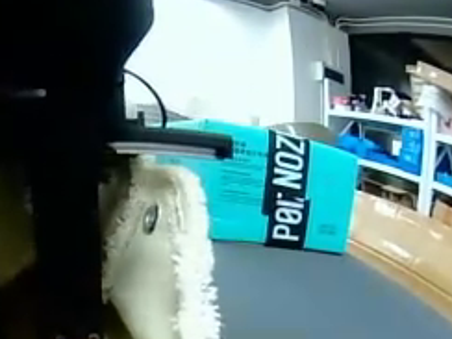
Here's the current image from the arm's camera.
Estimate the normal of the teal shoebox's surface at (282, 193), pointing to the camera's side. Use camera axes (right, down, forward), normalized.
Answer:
x=0.41, y=0.09, z=-0.91
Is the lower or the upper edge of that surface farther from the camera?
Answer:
lower
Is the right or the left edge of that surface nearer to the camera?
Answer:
left
